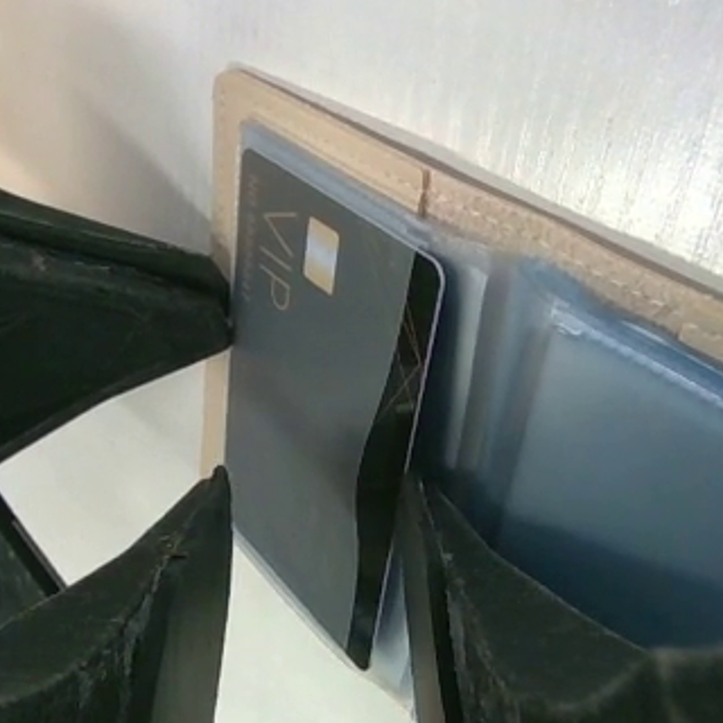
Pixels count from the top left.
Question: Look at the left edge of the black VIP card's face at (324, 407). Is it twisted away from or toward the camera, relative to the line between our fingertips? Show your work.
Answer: Normal (right, down, forward): x=-0.79, y=0.23, z=-0.57
Line between the fingertips: x=1.00, y=-0.01, z=0.01
Result: away

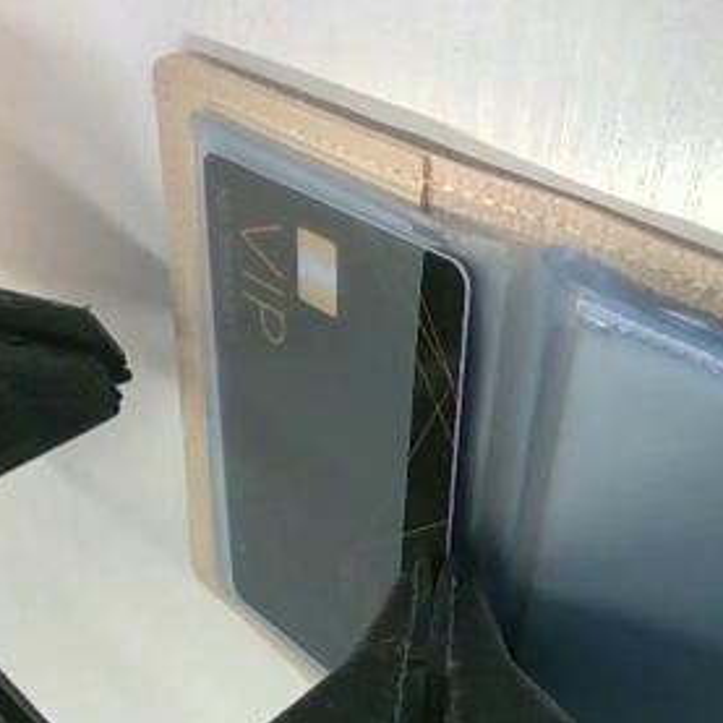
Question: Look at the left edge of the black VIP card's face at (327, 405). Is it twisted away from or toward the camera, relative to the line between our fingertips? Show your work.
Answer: Normal (right, down, forward): x=-0.77, y=0.26, z=-0.58
Line between the fingertips: x=0.99, y=-0.02, z=-0.12
Result: away

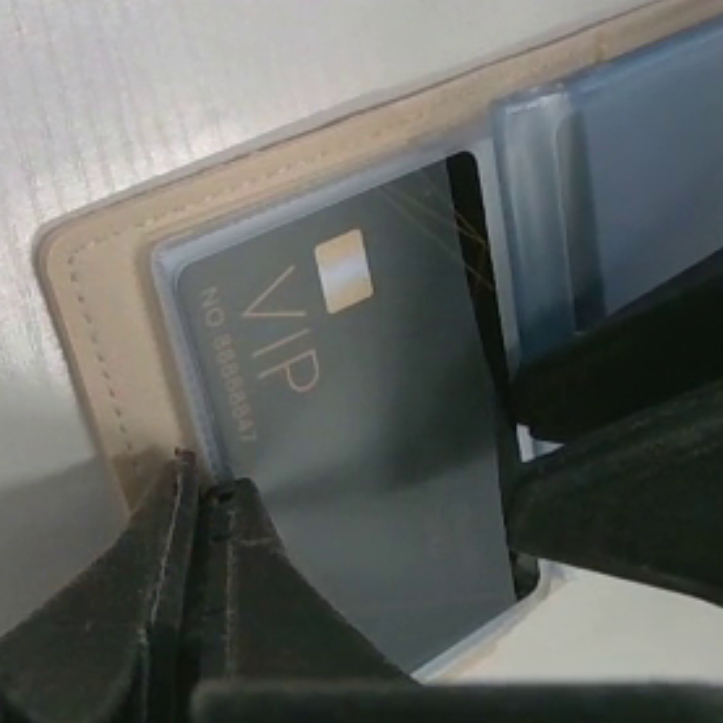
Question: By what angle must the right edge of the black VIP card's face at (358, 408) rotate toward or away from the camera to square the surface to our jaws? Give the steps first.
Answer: Normal (right, down, forward): x=0.57, y=0.24, z=-0.79
Line between the fingertips: x=1.00, y=0.00, z=0.09
Result: turn it toward the camera by 29°

